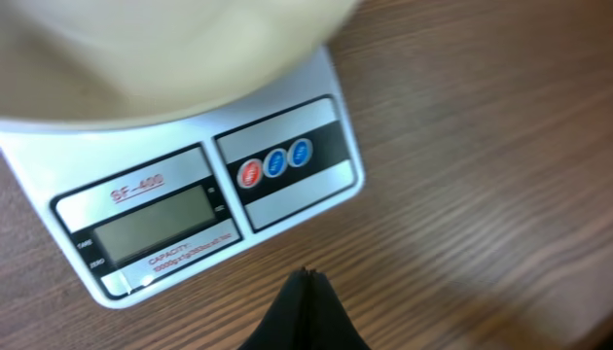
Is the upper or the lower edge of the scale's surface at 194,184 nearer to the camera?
upper
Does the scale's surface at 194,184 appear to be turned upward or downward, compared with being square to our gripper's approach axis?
up
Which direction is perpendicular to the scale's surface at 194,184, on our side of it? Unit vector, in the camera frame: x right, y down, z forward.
(0.36, 0.15, -0.92)
